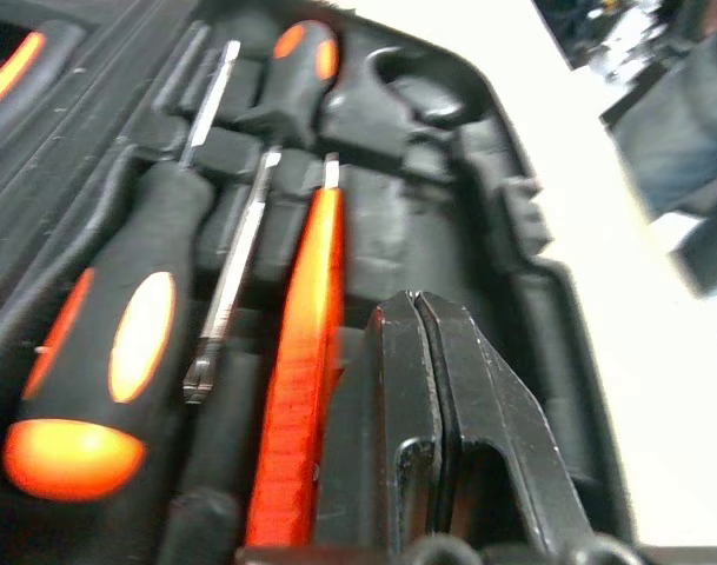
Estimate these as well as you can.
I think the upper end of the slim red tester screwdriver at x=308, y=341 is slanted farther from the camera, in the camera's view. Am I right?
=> yes
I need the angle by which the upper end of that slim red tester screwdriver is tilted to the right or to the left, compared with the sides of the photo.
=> to the right by 9°
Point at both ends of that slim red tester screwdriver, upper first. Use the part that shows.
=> x=337, y=156 and x=276, y=548
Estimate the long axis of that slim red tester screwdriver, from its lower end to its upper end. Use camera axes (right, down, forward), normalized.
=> [0.06, -0.75, 0.66]
